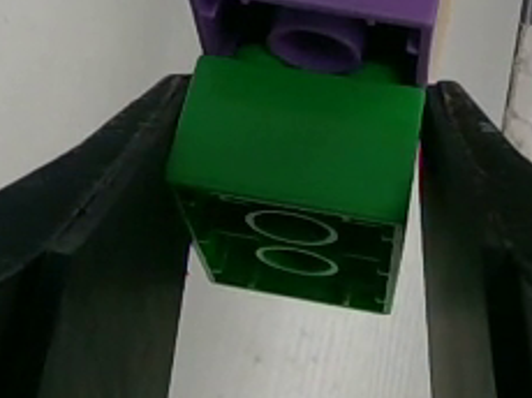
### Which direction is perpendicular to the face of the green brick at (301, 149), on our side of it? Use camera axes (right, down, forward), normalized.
(-0.10, -0.30, -0.95)

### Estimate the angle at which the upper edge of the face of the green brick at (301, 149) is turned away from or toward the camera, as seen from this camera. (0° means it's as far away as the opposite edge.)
21° away

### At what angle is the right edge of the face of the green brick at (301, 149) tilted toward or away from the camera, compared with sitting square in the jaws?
2° toward

